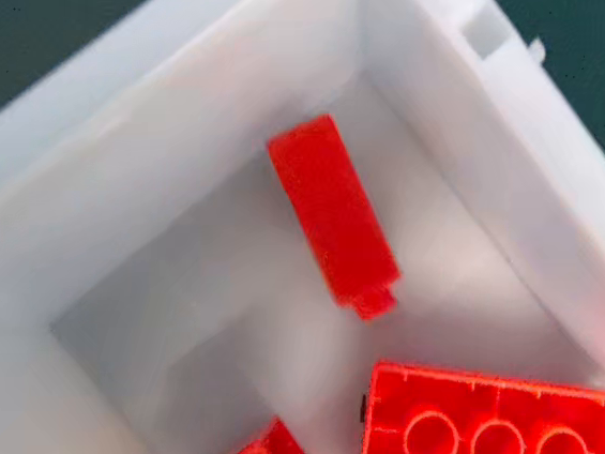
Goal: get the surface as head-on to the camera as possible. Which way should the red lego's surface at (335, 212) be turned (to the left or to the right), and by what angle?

turn it right by 7°

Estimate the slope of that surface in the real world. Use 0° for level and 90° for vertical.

3°

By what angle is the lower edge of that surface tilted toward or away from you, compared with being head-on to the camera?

toward by 1°

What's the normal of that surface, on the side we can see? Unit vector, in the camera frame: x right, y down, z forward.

(-0.16, 0.00, -0.99)

